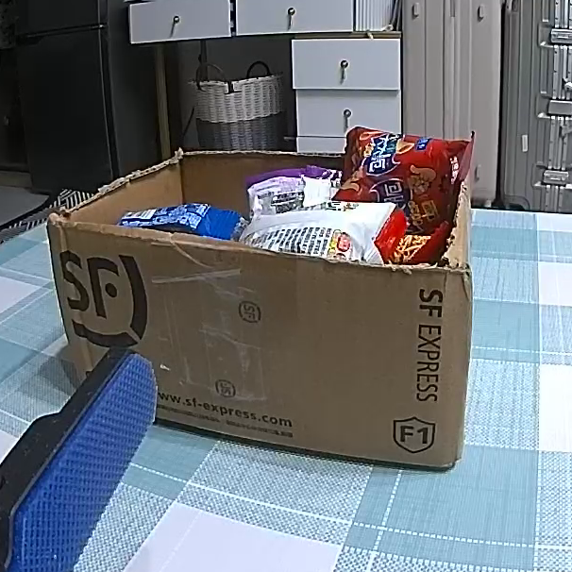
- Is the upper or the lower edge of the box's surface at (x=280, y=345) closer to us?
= upper
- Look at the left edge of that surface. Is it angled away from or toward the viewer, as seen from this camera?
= away
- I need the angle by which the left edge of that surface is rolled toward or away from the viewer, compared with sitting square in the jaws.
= away by 11 deg
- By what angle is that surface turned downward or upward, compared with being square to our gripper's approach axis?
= down by 3 deg
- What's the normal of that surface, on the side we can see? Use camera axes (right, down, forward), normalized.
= x=-0.35, y=0.44, z=-0.83
